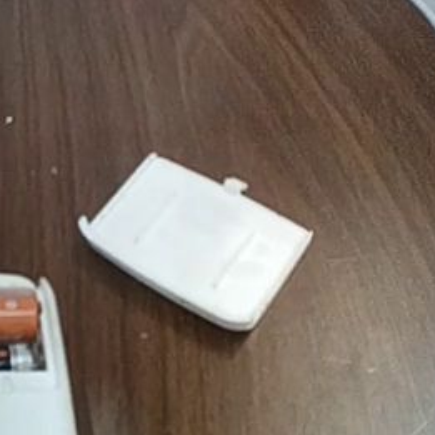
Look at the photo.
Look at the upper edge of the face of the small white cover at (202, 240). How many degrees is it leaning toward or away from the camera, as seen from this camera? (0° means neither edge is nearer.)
36° away from the camera
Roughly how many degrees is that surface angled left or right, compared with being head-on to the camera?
0°
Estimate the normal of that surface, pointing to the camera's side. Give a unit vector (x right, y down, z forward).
[0.02, -0.62, -0.78]
